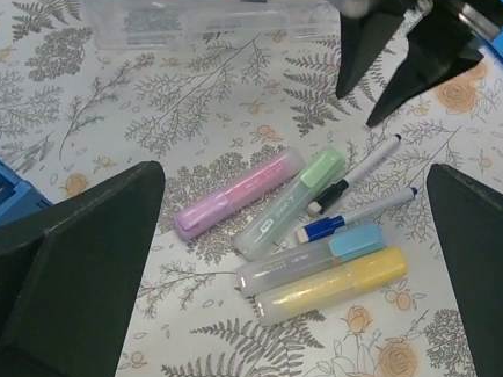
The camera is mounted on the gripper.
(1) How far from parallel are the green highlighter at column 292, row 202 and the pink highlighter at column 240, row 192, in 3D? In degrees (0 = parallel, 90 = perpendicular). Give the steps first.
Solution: Ends: upper column 339, row 151; lower column 242, row 255
Axis, lower to upper (right, down, forward): x=0.69, y=-0.70, z=0.19
Other ends: right column 301, row 155; left column 176, row 230
Other axis, left to right: x=0.84, y=-0.50, z=0.23
Result: 14°
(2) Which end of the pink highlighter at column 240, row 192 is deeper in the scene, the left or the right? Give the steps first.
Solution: Ends: right column 301, row 155; left column 176, row 230
Axis, left to right (right, down, forward): x=0.84, y=-0.50, z=0.23
Result: Right
